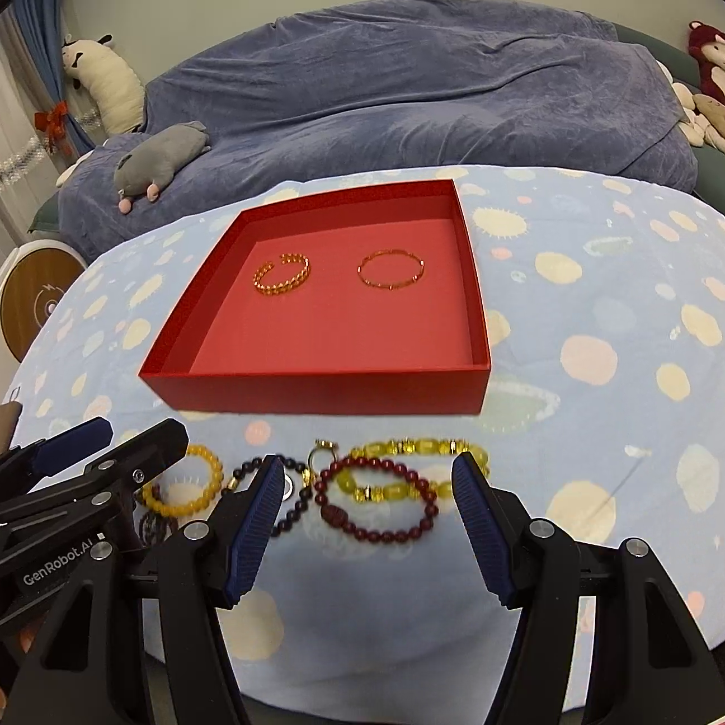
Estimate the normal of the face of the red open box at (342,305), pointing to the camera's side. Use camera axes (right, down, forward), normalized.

(-0.20, -0.59, -0.78)

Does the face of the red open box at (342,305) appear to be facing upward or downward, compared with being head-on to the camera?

upward

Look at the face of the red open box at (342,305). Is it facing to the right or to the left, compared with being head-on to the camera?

to the left

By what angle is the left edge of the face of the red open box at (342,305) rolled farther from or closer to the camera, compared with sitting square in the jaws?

farther from the camera by 11 degrees

